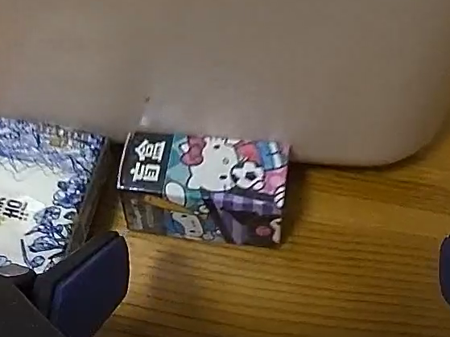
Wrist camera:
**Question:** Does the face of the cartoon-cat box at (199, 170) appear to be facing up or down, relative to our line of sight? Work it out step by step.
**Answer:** Normal (right, down, forward): x=-0.02, y=-0.59, z=-0.81
Result: up

